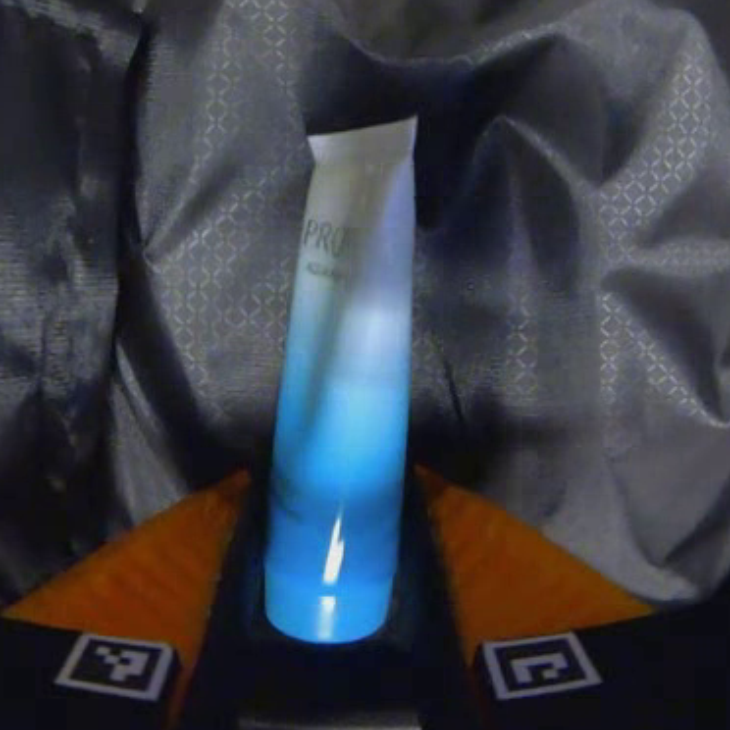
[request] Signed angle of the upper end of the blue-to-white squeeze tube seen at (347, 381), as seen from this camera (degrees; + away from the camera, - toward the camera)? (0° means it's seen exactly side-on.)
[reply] -7
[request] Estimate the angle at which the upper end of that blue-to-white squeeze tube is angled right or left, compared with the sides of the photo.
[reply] 5° right.
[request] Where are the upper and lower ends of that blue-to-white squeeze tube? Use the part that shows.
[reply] (370, 117) and (321, 643)
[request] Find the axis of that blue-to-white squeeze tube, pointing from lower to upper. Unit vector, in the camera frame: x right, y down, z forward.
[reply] (0.08, -0.99, -0.07)
